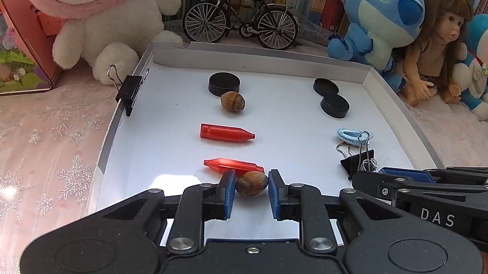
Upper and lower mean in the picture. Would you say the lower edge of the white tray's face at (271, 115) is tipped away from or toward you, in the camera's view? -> Toward
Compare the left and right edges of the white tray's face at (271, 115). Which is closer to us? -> Left
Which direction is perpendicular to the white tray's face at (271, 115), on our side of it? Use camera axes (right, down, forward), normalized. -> [0.17, -0.65, -0.74]
